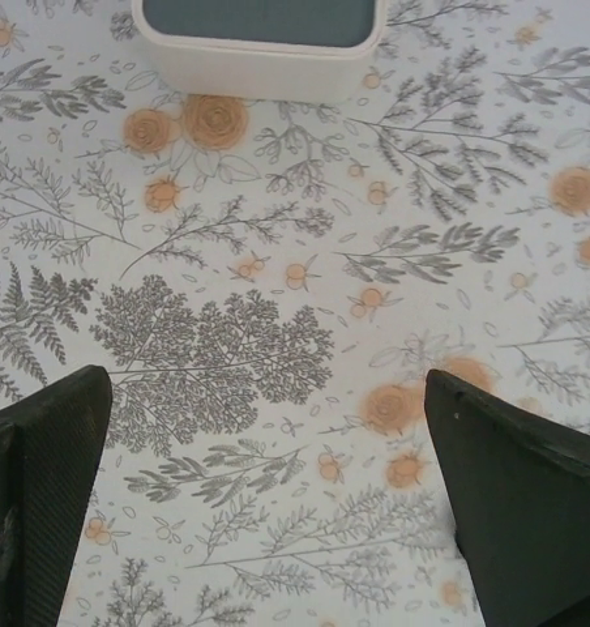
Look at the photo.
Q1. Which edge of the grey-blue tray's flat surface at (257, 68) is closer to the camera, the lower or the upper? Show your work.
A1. Normal (right, down, forward): [-0.07, 1.00, -0.02]
Result: Upper

